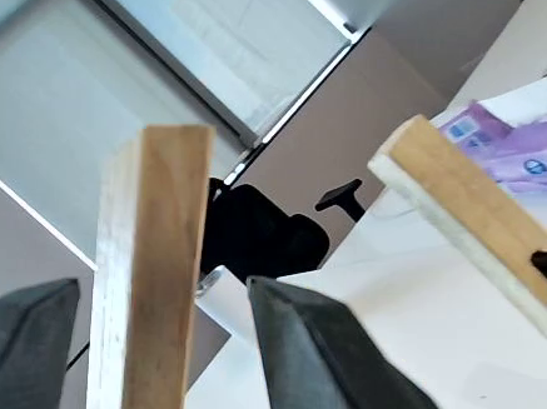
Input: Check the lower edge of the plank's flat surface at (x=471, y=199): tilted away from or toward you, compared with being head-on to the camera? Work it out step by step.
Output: Normal (right, down, forward): (0.17, -0.38, -0.91)
Result: Toward me
